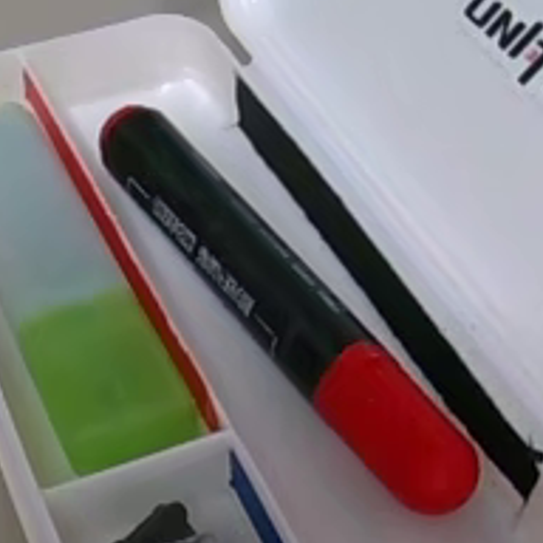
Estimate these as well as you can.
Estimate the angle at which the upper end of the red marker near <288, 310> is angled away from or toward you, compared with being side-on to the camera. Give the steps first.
Ends: upper <112, 116>; lower <463, 503>
Axis, lower to upper (right, down, forward): x=-0.55, y=-0.60, z=0.58
Result: away by 35°
